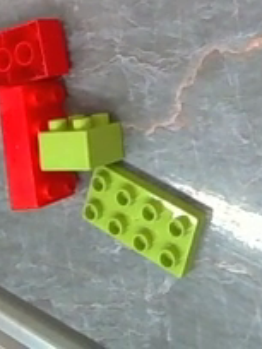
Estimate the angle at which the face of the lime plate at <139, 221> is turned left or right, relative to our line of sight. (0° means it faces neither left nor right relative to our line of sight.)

32° left

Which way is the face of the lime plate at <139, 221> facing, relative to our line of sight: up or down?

down

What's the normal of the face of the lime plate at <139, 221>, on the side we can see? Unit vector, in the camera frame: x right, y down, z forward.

(-0.52, 0.20, -0.83)

